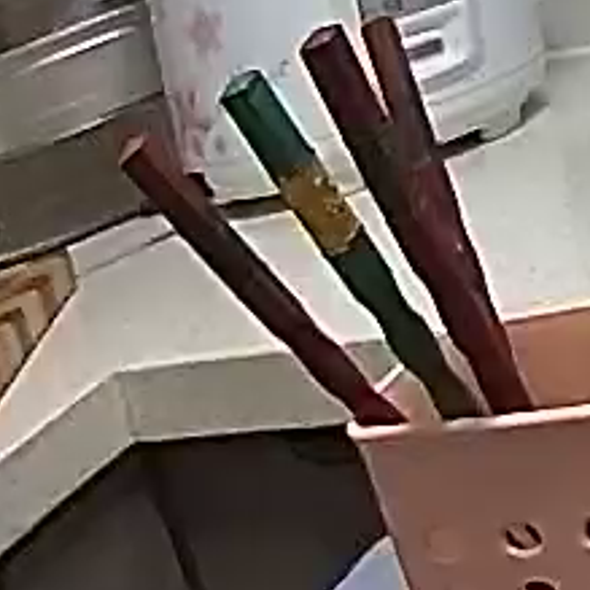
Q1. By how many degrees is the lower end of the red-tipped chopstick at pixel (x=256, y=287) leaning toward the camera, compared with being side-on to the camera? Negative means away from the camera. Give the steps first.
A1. Ends: lower (x=389, y=430); upper (x=128, y=143)
Axis, upper to lower (right, down, forward): [0.67, 0.69, 0.27]
Result: -15

